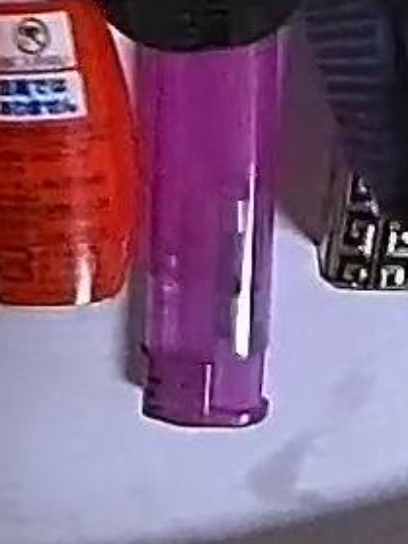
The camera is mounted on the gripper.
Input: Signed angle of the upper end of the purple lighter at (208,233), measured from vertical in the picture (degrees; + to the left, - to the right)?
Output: -2
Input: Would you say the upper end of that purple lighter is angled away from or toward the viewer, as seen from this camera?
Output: Toward.
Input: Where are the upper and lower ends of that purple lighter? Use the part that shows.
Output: (214,36) and (199,426)
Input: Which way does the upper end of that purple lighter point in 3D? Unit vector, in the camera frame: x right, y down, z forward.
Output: x=0.02, y=-0.95, z=-0.32
